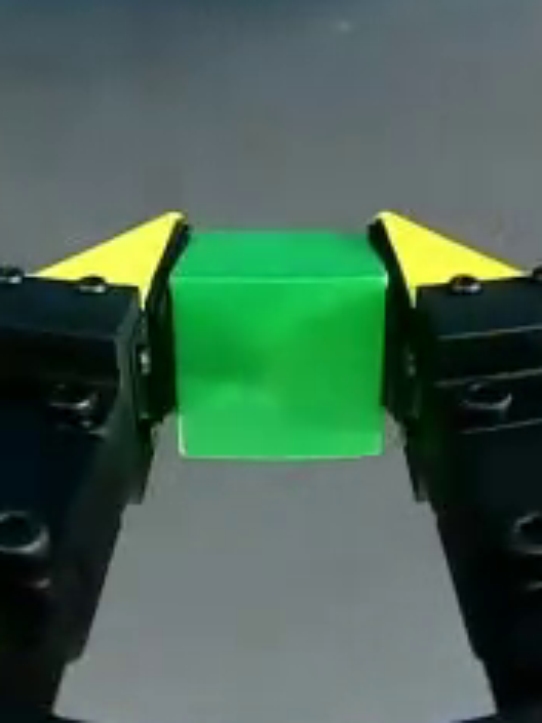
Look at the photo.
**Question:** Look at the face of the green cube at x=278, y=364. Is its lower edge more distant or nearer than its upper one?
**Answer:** More distant

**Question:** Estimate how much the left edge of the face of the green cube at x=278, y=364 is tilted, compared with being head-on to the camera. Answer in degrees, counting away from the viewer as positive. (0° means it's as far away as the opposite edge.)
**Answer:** -2

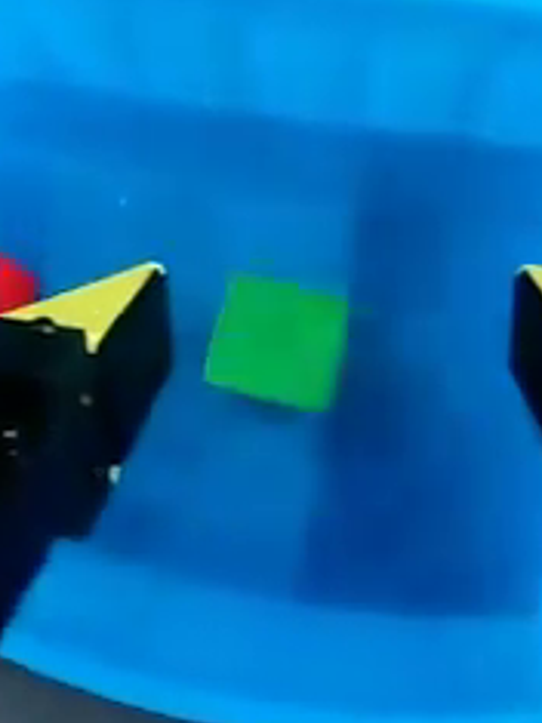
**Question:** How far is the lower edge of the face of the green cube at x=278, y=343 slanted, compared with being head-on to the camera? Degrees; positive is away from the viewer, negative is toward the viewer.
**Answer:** -7

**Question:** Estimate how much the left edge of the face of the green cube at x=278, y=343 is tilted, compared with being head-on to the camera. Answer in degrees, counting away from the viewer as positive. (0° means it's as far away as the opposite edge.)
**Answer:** 4

